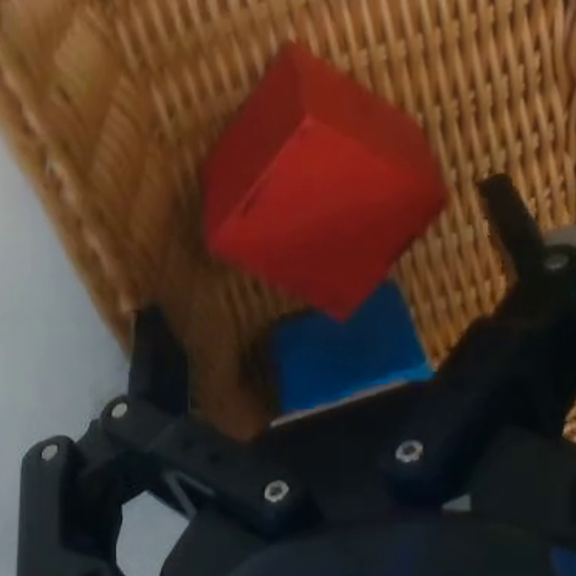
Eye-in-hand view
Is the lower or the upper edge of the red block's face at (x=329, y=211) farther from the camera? lower
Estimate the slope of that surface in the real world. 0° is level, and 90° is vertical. 2 degrees
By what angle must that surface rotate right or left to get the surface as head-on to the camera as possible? turn it 9 degrees left
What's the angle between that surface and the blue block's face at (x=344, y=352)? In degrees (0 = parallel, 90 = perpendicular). 89 degrees
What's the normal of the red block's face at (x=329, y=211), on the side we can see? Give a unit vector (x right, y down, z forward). [0.10, 0.59, -0.80]
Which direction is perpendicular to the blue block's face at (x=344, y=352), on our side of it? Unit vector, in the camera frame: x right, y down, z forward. [-0.38, -0.73, -0.57]
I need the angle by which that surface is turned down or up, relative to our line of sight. 47 degrees up
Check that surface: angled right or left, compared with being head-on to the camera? left
